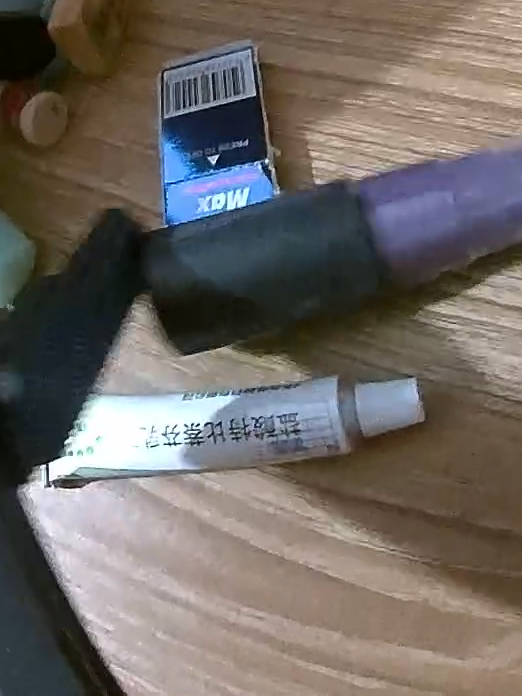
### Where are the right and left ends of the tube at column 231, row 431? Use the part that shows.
column 420, row 394 and column 39, row 446

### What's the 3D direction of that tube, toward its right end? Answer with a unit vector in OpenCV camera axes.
[0.93, -0.20, -0.31]

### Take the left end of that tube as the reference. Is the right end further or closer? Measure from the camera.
Closer

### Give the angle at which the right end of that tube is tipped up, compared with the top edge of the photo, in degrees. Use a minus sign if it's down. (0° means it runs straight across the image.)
8

